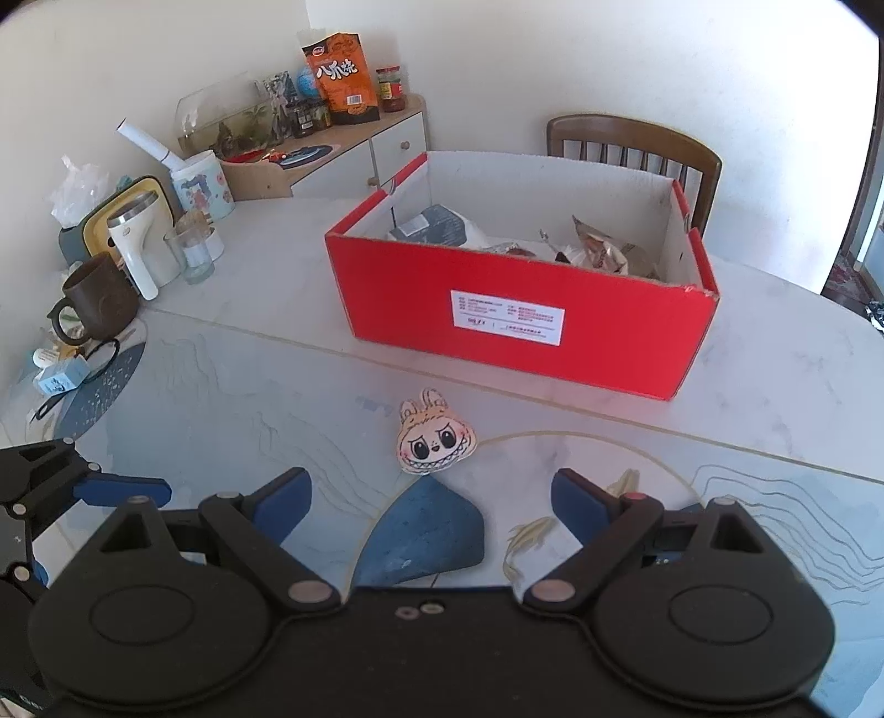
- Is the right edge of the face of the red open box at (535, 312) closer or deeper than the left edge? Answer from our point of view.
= closer
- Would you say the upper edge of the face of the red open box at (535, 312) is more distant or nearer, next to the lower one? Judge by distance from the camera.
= nearer
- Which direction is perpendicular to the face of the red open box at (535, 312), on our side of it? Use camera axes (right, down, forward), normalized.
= x=-0.34, y=0.73, z=-0.59
